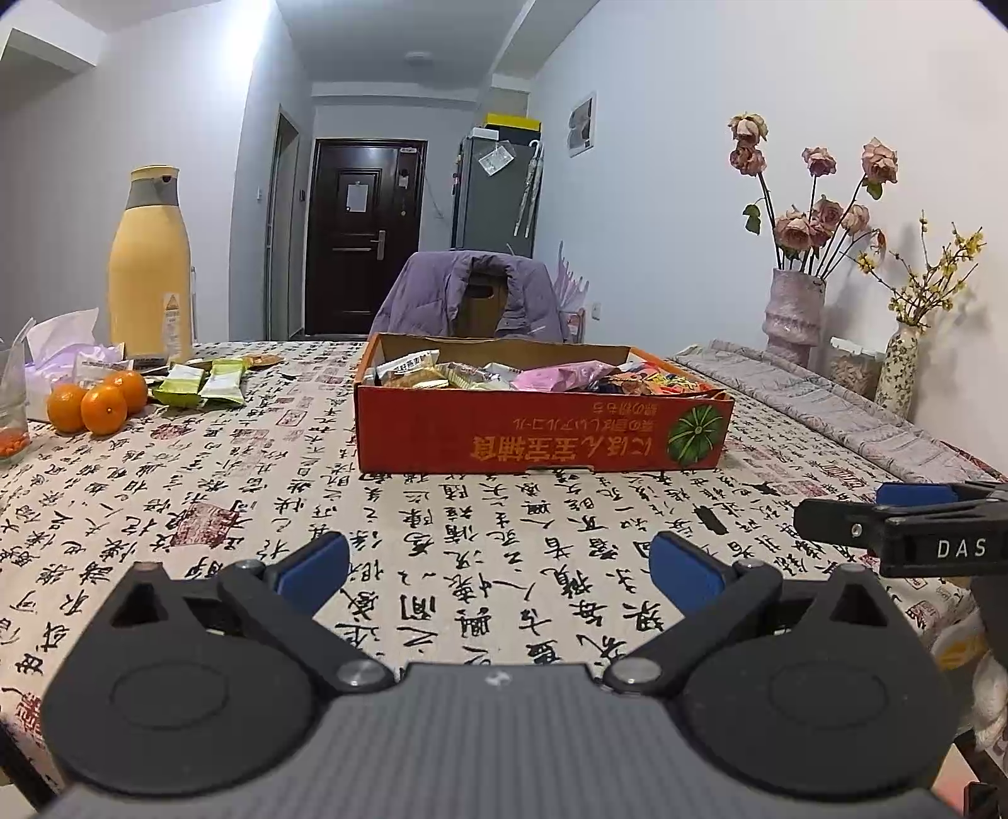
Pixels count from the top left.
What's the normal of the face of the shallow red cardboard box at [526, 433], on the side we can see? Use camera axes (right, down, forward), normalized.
x=0.19, y=0.38, z=-0.91
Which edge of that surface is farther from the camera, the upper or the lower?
Lower
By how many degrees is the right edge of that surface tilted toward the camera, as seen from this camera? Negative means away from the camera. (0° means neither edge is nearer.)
-15
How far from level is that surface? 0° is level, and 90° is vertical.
87°
